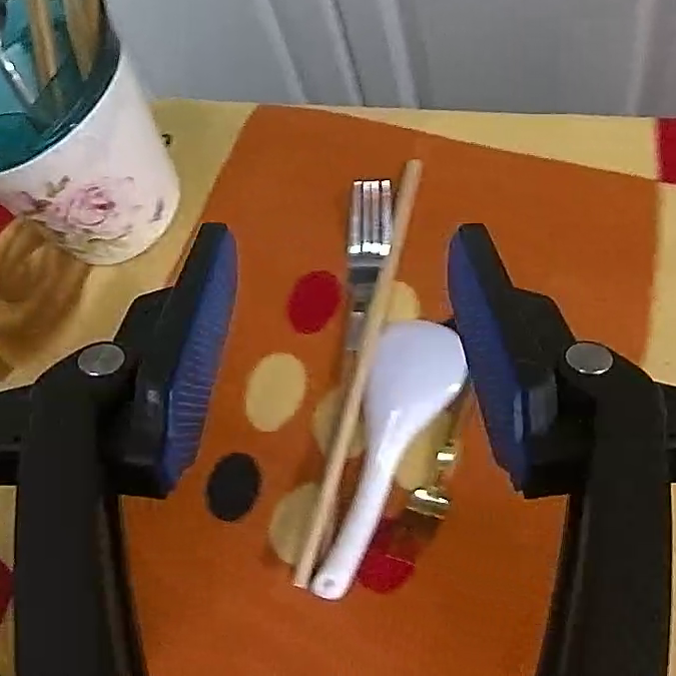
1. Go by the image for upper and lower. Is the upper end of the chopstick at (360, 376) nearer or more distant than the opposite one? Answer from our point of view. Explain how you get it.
Ends: upper (415, 159); lower (298, 586)
Axis, lower to upper (right, down, forward): [0.26, -0.90, 0.35]
Result: more distant
